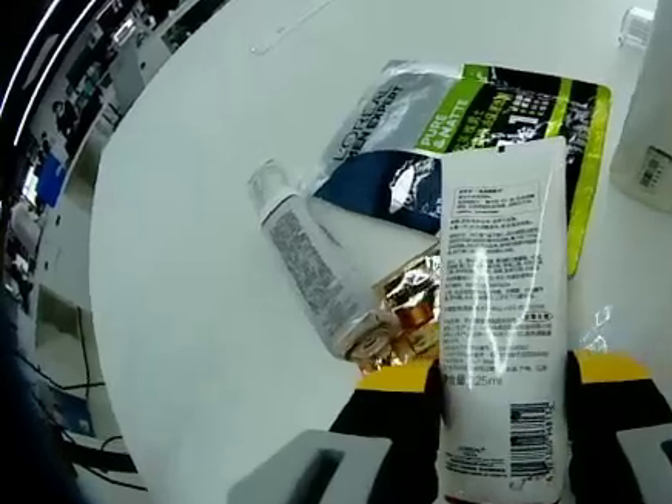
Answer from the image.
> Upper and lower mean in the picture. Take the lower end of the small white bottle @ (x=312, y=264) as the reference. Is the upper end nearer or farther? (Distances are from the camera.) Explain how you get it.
Ends: upper (x=262, y=164); lower (x=376, y=356)
Axis, lower to upper (right, down, forward): [-0.46, -0.65, 0.61]
Result: farther
